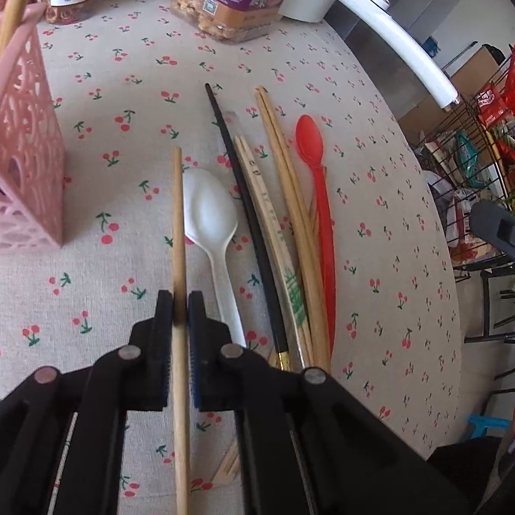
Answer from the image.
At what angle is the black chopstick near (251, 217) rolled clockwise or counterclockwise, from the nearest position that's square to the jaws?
13° CCW

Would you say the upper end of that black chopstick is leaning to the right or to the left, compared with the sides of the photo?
left

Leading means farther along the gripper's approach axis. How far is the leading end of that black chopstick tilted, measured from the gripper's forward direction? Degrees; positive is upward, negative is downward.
57

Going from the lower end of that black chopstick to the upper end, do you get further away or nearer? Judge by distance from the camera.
further away

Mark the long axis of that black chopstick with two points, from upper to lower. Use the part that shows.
(206, 83) and (283, 355)

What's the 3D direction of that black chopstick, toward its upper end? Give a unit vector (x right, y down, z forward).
x=-0.25, y=-0.96, z=0.14

